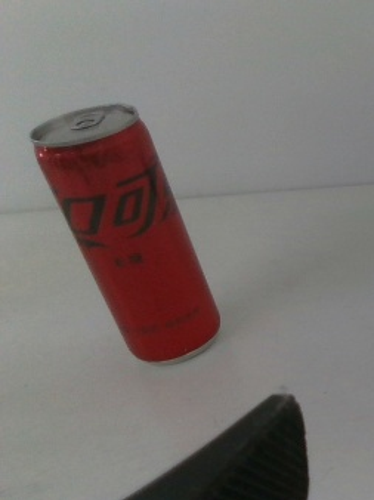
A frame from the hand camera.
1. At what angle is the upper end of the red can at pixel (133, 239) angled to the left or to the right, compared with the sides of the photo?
24 deg to the left.
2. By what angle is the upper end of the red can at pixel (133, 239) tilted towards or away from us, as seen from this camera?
29 deg towards us.
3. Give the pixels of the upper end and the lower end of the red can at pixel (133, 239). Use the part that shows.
(76, 111) and (186, 358)
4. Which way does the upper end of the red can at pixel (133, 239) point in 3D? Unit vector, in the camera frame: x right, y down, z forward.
x=-0.29, y=-0.82, z=-0.50
